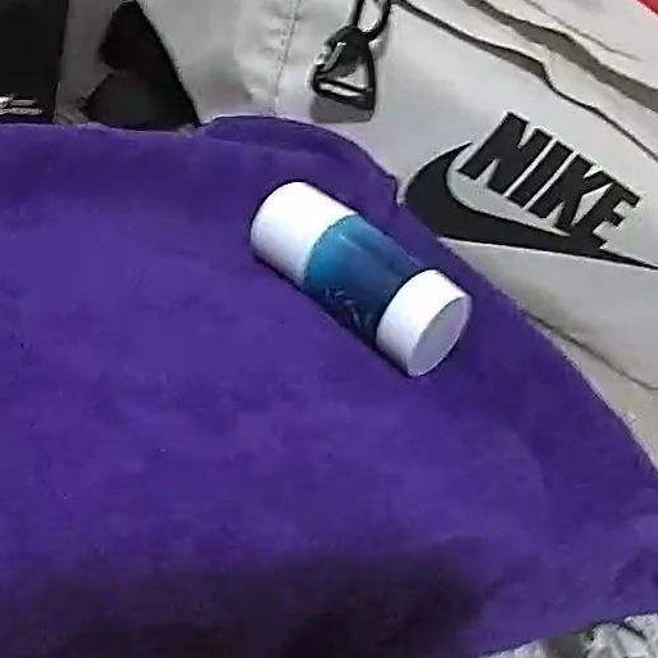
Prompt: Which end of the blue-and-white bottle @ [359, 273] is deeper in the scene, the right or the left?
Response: The left end.

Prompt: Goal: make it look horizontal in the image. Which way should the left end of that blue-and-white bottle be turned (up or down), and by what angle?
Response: Turn it down by 38 deg.

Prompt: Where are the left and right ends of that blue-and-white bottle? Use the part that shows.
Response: [261, 202] and [452, 350]

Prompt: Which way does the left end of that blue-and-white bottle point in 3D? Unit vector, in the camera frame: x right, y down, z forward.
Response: [-0.70, -0.58, 0.42]

